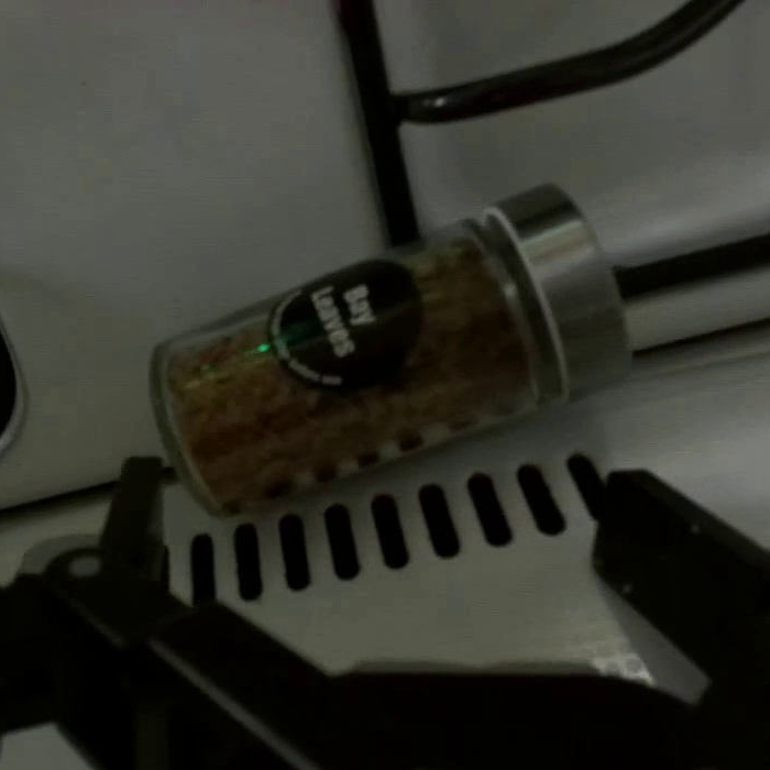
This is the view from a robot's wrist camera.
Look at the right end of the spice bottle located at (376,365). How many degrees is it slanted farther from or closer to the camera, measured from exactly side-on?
2 degrees farther
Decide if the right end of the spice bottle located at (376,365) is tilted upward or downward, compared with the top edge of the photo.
Up
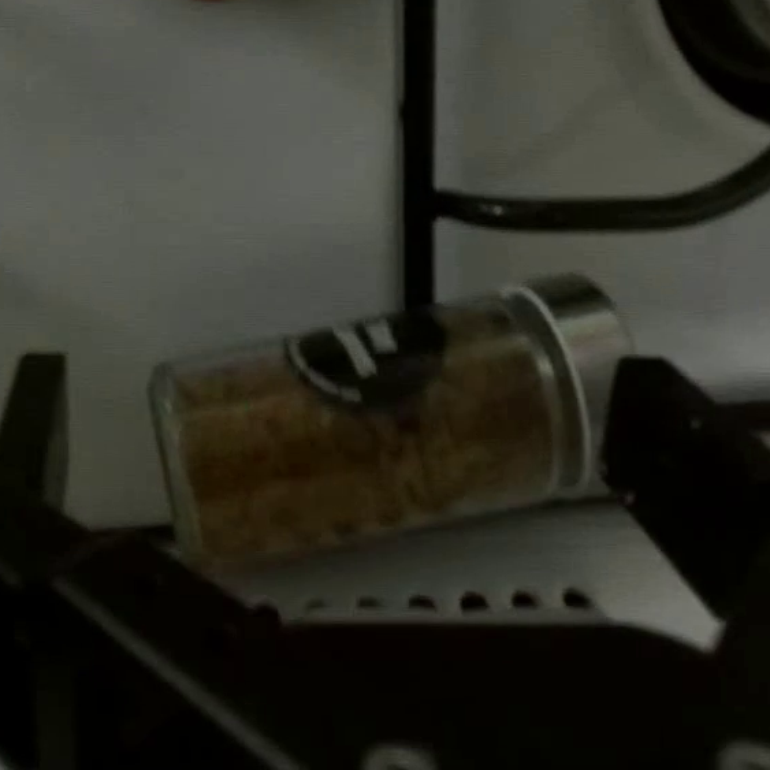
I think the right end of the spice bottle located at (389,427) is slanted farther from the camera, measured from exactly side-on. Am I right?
Yes
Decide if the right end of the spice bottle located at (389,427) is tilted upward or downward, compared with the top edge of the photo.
Up
